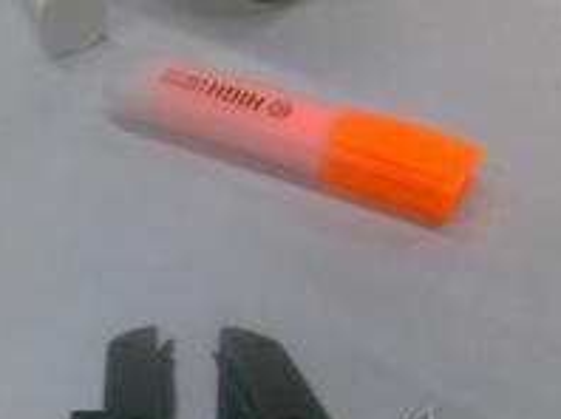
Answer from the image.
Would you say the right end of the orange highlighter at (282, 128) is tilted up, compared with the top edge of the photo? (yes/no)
No
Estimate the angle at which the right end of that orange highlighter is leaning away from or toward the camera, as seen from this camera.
Toward by 18 degrees
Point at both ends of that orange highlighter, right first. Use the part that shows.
(463, 185) and (112, 76)
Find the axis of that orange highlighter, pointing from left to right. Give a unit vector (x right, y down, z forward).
[0.90, 0.35, -0.26]
